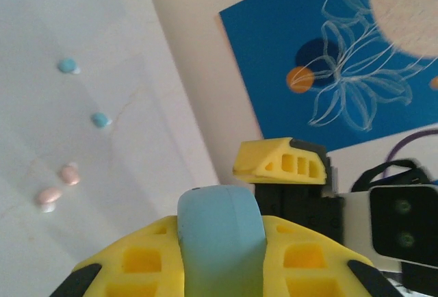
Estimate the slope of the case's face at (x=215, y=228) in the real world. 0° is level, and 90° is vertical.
67°
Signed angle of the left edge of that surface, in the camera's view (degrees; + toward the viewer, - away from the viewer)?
-5
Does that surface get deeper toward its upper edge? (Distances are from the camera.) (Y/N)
Y
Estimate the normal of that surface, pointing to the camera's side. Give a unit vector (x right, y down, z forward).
[-0.05, -0.83, -0.56]
